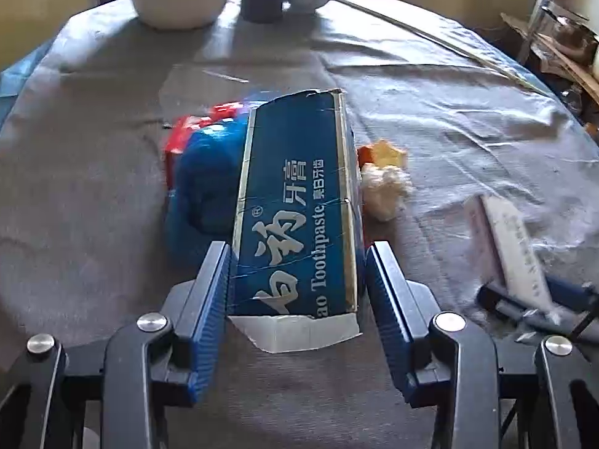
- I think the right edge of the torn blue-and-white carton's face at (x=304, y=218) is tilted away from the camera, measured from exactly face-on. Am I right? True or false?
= false
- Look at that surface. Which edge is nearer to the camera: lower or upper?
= lower
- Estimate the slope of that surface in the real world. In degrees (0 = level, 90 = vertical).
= 22°
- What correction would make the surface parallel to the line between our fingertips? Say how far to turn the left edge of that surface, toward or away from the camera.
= turn it 12° toward the camera
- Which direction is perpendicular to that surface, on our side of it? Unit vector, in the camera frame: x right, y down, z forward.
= x=-0.18, y=-0.43, z=-0.88
